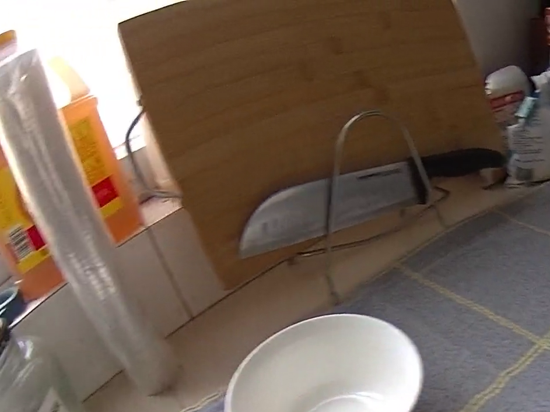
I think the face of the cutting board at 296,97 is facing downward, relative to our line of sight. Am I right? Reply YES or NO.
NO
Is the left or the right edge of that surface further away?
right
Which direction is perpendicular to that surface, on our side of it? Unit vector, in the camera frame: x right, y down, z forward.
[0.35, -0.11, -0.93]
